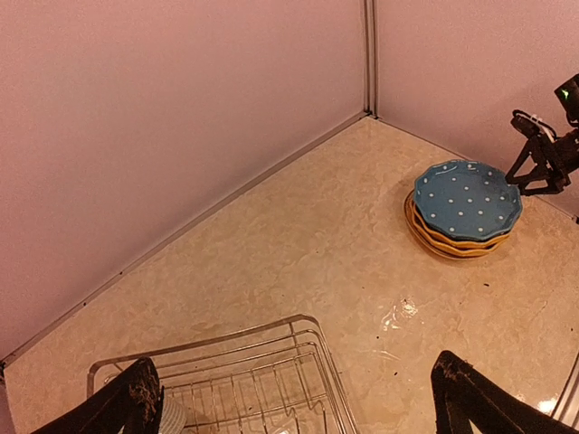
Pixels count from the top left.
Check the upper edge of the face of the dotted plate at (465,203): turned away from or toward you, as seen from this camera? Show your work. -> Normal (right, down, forward): (-0.25, -0.69, -0.68)
Result: away
